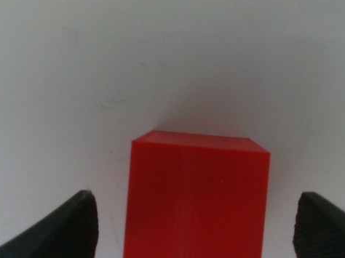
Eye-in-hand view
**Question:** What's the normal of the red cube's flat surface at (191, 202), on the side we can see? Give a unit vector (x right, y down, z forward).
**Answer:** x=-0.03, y=0.10, z=-0.99

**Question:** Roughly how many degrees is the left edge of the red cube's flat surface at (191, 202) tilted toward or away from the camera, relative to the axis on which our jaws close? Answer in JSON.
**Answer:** {"direction": "away", "degrees": 1}

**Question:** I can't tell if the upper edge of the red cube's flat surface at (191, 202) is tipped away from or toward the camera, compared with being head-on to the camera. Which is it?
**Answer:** Toward.

